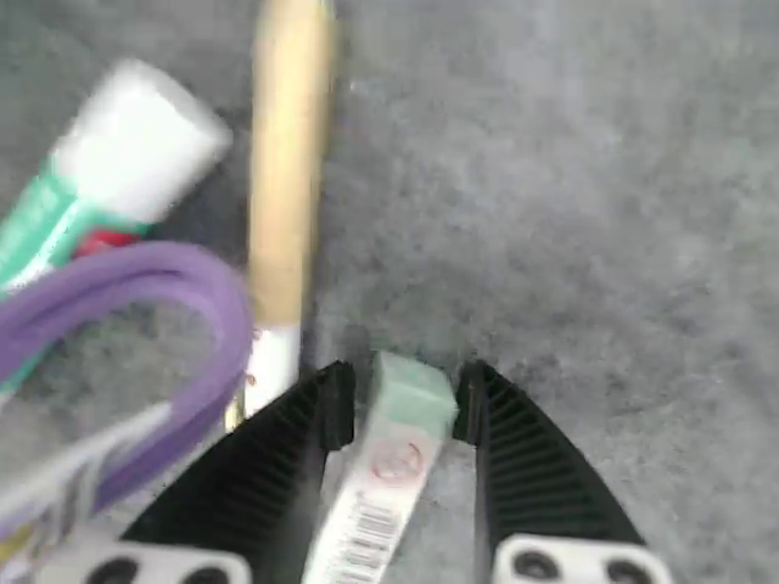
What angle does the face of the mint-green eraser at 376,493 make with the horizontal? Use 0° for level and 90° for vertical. 6°
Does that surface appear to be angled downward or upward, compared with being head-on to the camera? down
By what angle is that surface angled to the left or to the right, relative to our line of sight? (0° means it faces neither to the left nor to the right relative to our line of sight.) right by 1°
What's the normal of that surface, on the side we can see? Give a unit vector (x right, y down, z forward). (0.02, 0.31, -0.95)
